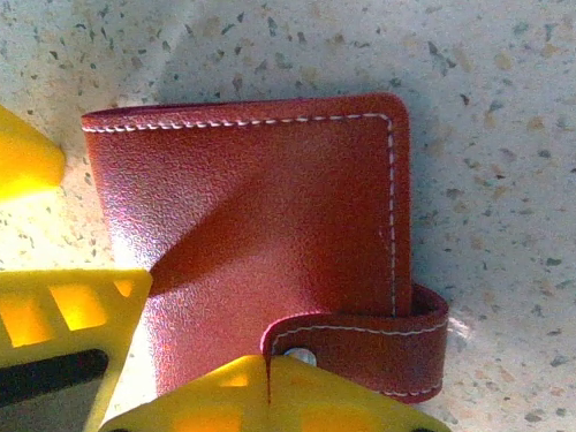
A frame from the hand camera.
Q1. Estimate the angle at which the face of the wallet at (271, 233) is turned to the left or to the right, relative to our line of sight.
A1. 22 deg left

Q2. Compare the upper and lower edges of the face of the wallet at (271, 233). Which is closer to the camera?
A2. Upper

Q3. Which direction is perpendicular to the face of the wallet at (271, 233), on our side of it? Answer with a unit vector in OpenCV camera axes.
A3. x=-0.31, y=0.37, z=-0.88

